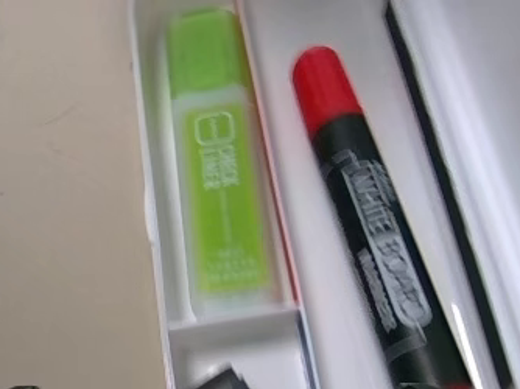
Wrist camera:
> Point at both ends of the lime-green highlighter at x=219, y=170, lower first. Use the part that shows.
x=233, y=311 and x=203, y=9
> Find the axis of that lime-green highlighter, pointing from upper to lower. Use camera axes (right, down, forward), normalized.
[0.12, 0.81, -0.58]
